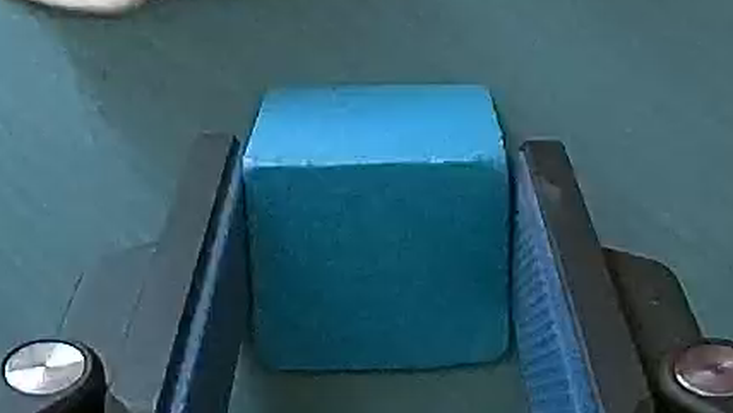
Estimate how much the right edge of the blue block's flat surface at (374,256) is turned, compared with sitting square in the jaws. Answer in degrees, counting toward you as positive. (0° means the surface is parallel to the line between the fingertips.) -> 0
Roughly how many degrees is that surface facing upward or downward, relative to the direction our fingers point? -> 10 degrees up.
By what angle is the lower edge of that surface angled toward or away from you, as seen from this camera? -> 25 degrees away.
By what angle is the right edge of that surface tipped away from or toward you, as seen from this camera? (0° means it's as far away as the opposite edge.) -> 0 degrees.
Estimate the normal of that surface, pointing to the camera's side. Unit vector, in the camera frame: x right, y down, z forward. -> [0.00, 0.37, -0.93]
